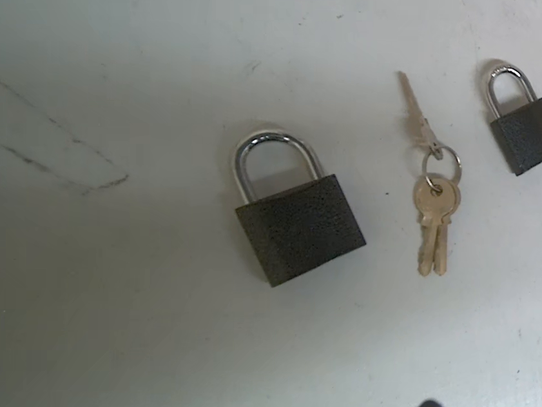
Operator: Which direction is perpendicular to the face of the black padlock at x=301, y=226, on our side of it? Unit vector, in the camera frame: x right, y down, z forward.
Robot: (0.01, -0.13, -0.99)
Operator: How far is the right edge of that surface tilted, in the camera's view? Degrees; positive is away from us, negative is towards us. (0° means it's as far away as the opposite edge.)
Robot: 3
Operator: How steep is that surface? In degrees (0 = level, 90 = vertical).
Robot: 1 degree
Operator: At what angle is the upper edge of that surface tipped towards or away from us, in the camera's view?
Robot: 5 degrees away
